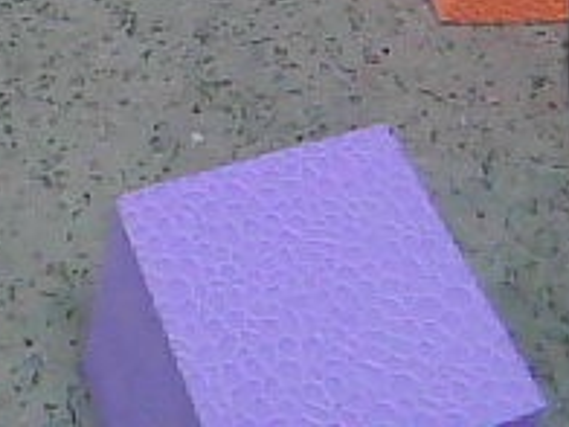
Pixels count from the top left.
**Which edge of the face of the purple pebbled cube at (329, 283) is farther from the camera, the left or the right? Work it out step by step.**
Normal (right, down, forward): x=0.19, y=-0.54, z=-0.82
Result: right

